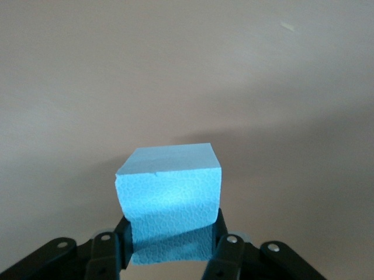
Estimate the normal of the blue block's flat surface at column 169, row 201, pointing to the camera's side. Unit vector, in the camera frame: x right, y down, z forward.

x=0.02, y=0.29, z=-0.96

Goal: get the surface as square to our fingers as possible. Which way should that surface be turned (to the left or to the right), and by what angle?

turn it 2° to the left

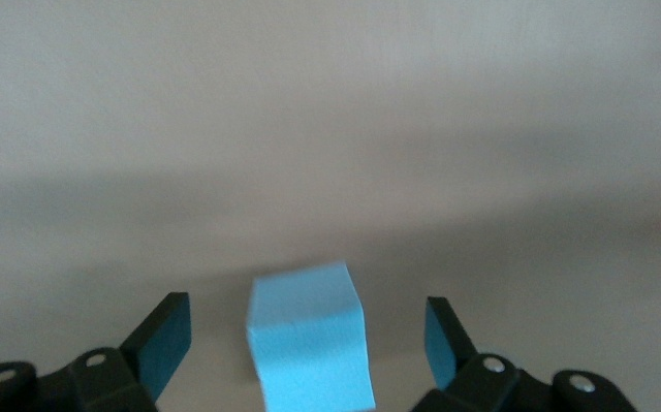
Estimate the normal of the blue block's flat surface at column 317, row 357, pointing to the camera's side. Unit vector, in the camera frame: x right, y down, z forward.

x=0.10, y=0.23, z=-0.97

